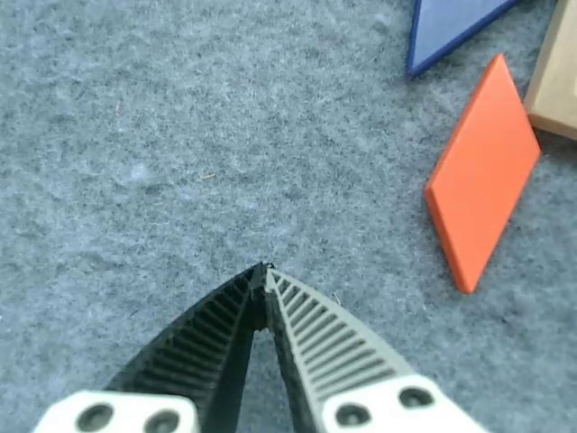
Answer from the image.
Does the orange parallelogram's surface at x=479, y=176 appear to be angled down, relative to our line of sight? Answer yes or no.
No.
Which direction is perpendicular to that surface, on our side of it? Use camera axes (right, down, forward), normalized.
(-0.05, -0.08, -1.00)
